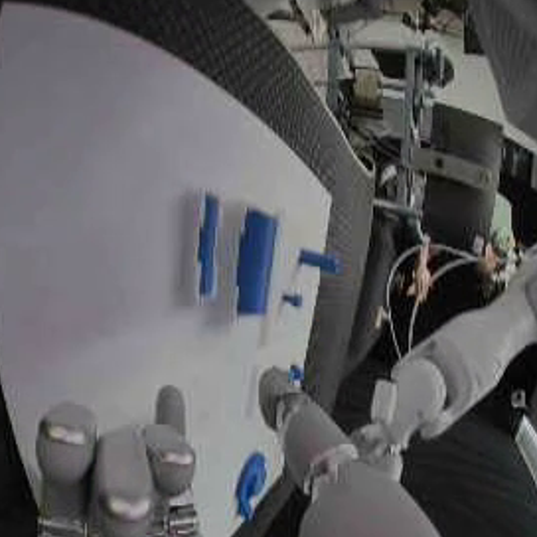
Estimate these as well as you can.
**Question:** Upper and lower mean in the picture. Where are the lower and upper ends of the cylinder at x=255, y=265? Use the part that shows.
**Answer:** x=249, y=317 and x=261, y=211

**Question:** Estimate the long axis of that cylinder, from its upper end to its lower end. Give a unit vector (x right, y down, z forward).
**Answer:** [-0.15, 0.99, 0.05]

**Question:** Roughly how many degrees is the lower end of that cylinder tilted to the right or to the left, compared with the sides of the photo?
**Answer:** 6 degrees left.

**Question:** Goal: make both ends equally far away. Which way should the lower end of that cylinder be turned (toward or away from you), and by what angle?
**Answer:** Turn it 3 degrees toward me.

